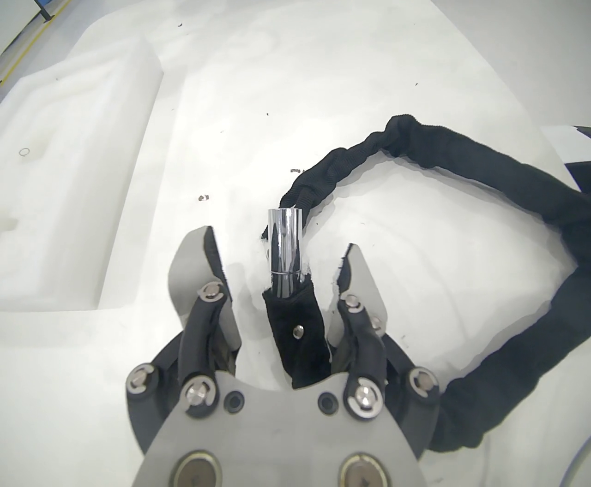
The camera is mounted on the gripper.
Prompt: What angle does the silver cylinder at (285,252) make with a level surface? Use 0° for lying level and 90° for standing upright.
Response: 24 degrees

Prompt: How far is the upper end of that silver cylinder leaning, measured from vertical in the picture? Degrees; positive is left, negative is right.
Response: 2

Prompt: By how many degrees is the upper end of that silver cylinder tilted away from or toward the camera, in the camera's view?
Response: 4 degrees toward the camera

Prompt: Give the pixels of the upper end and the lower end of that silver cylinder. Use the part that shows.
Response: (284,208) and (287,297)

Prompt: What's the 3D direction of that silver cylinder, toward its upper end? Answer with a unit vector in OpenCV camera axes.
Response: x=-0.03, y=-1.00, z=-0.02

